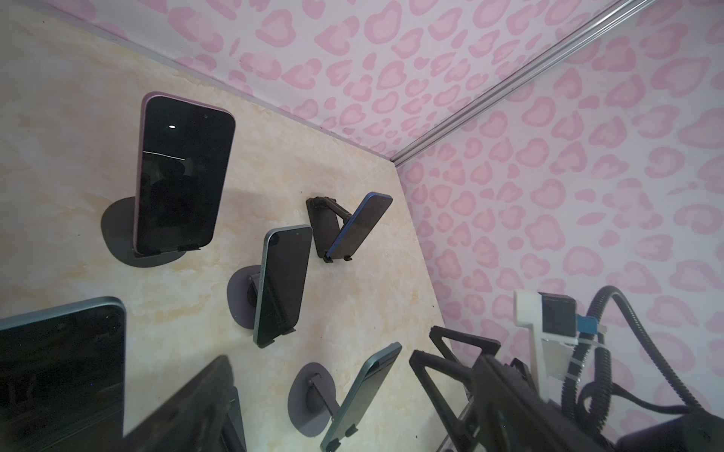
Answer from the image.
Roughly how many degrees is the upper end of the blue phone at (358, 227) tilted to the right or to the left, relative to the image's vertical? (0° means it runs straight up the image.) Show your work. Ends: upper (384, 191); lower (333, 262)
Result: 35 degrees to the right.
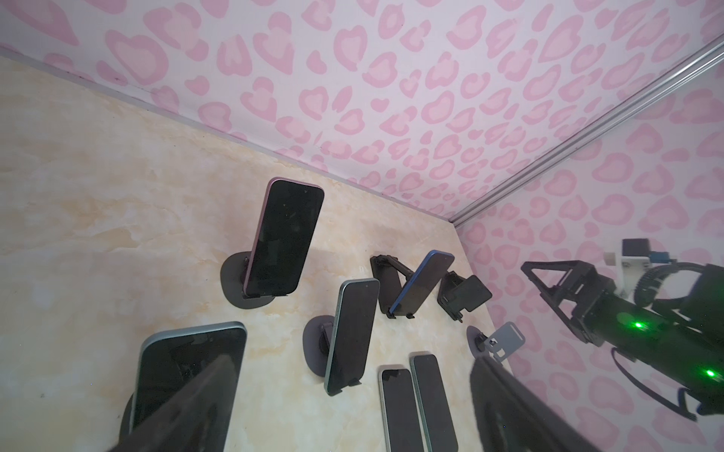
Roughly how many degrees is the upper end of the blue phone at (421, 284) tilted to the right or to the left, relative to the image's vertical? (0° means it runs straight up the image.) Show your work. Ends: upper (445, 249); lower (396, 318)
Result: 36 degrees to the right.
